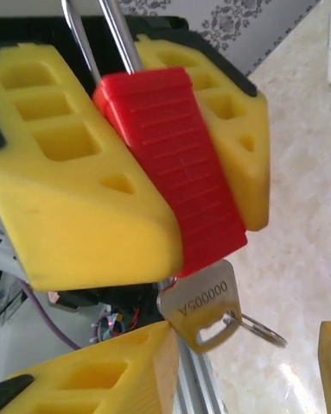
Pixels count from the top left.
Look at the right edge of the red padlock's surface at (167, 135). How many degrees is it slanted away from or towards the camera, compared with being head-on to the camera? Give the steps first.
Normal (right, down, forward): x=0.25, y=-0.19, z=-0.95
Result: Away from the camera by 17 degrees.
